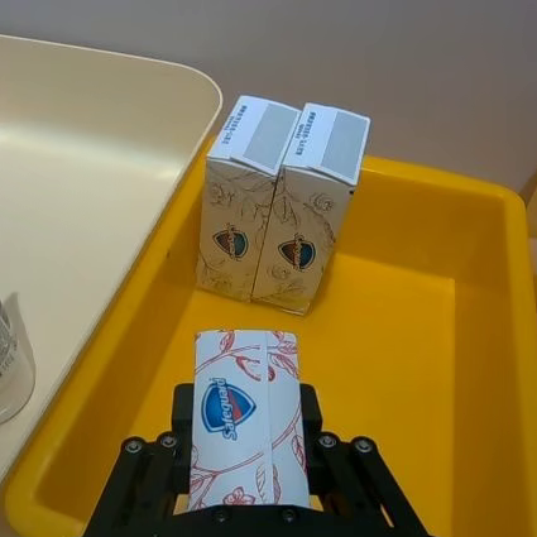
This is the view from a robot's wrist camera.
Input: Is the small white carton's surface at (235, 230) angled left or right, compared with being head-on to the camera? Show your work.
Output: Normal (right, down, forward): [-0.23, 0.69, -0.69]
Result: left
